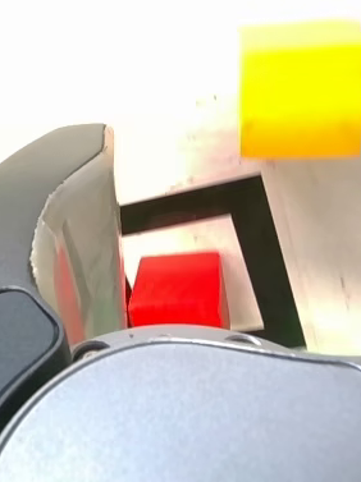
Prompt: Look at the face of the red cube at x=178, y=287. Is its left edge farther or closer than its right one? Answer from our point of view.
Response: farther

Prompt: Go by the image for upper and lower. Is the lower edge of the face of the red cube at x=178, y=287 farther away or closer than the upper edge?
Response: closer

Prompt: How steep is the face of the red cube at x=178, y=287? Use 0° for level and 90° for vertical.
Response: 90 deg

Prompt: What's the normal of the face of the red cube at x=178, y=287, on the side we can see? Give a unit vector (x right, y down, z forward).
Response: (-0.17, -0.83, -0.53)

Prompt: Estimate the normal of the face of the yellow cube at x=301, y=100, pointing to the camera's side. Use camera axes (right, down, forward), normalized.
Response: (-0.07, 0.53, -0.85)

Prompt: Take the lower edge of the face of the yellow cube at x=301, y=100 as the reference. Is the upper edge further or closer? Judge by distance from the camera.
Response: closer

